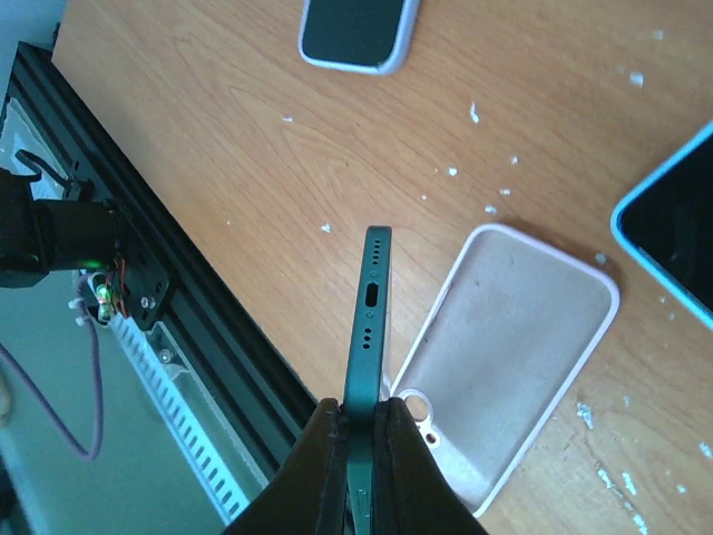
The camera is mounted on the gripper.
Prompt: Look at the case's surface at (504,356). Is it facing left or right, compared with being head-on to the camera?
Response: Left

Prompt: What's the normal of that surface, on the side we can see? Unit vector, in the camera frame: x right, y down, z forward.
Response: (-0.54, 0.06, -0.84)

